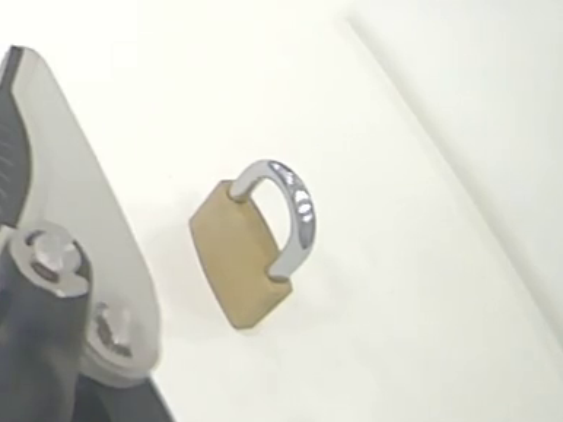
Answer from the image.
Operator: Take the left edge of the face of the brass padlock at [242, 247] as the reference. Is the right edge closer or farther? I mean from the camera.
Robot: Closer.
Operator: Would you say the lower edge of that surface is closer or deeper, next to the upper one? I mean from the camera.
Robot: Deeper.
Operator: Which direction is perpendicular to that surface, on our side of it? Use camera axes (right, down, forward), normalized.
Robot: (-0.74, 0.13, -0.66)
